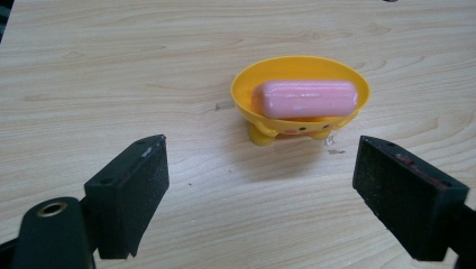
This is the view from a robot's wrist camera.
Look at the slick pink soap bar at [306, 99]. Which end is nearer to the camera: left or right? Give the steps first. Ends: left [260, 102]; right [357, 96]
Axis, right to left (right, down, forward): [-0.99, 0.08, -0.13]
Result: the left end
